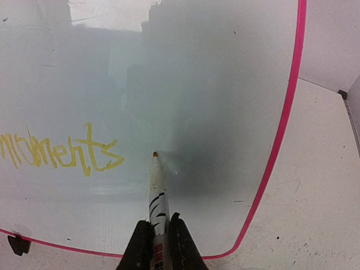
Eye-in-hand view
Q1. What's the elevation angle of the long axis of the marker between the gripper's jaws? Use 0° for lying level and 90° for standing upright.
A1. 34°

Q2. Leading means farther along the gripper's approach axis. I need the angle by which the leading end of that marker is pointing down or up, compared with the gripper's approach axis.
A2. down by 9°

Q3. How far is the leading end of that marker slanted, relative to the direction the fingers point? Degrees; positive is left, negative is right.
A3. 2

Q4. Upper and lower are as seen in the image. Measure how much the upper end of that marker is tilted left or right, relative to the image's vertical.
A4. left by 4°

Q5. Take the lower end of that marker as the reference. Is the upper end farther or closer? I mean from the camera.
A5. farther

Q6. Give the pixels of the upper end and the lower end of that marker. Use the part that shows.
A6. [155, 152] and [162, 269]

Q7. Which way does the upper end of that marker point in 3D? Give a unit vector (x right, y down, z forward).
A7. (-0.13, -0.35, 0.93)

